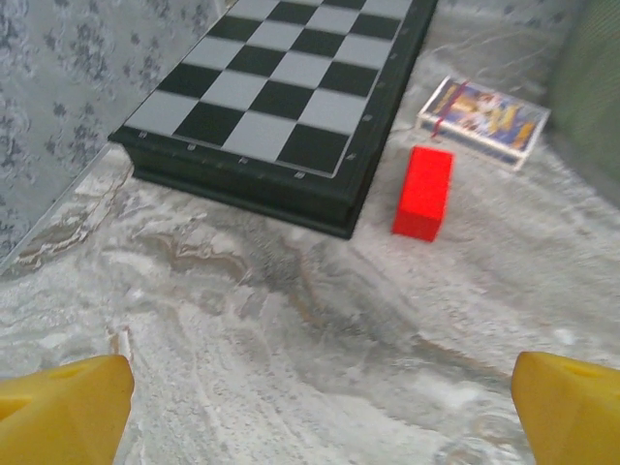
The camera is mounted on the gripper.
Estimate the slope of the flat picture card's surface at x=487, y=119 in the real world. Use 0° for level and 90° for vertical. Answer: 2°
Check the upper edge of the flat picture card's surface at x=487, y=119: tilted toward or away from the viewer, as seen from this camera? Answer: away
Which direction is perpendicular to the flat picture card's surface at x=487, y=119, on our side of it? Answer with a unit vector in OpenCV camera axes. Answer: x=-0.05, y=-0.52, z=-0.86
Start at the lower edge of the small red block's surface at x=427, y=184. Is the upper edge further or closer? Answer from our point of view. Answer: further
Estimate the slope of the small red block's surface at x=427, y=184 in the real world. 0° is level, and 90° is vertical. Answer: 1°
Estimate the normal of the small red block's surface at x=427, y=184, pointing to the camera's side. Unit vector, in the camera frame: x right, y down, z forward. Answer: x=-0.04, y=-0.52, z=-0.85
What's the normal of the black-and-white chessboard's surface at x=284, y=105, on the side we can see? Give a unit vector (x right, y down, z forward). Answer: x=-0.04, y=-0.54, z=-0.84
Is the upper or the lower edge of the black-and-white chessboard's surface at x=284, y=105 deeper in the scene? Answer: upper
